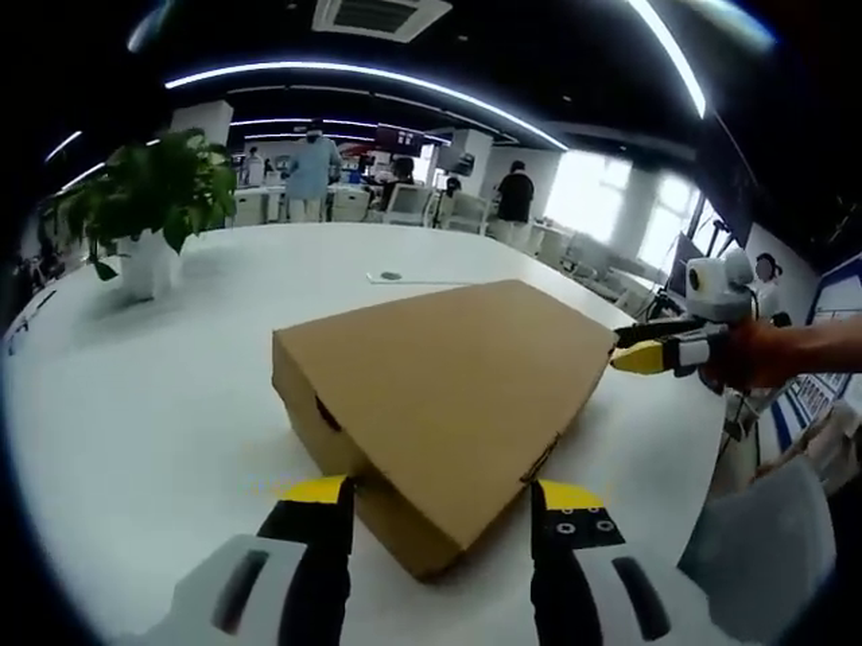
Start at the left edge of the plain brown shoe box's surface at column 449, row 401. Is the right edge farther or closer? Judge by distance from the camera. farther
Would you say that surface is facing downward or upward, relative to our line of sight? up
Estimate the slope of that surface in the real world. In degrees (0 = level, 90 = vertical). 2 degrees
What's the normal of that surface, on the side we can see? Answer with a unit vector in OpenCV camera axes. (0.19, -0.85, -0.49)
